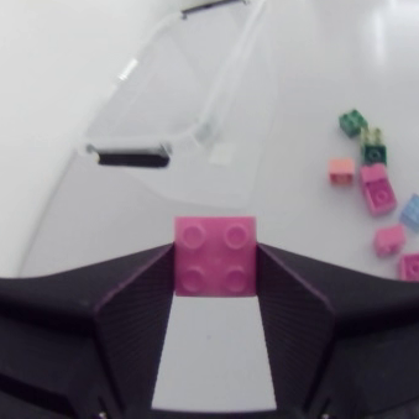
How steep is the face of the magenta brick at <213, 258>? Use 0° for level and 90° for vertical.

30°

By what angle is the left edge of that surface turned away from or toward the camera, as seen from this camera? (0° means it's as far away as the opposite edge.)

away from the camera by 2°

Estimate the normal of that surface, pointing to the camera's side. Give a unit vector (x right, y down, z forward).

(-0.04, -0.13, -0.99)

